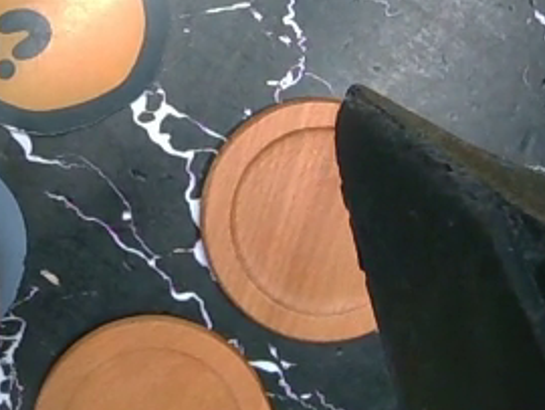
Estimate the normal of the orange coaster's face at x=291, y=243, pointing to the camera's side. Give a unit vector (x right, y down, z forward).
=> x=0.20, y=0.13, z=-0.97
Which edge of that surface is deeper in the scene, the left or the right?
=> Right
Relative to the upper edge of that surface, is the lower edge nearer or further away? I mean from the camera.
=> Further away
